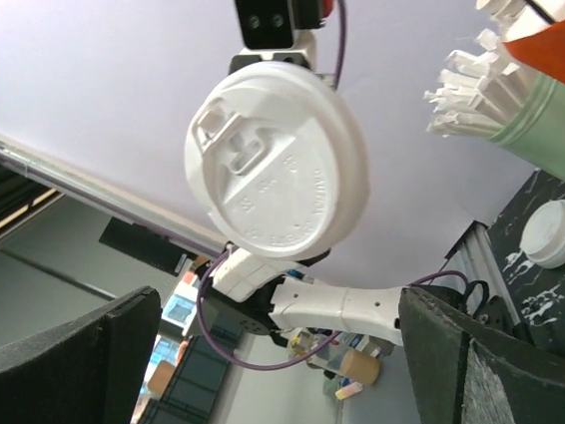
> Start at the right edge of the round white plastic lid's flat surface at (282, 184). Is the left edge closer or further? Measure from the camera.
further
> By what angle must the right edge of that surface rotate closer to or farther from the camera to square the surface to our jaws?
turn it 26 degrees farther from the camera
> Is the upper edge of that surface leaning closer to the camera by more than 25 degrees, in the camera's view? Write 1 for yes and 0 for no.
0
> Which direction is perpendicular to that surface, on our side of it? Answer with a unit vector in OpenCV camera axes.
[-0.46, 0.28, -0.84]
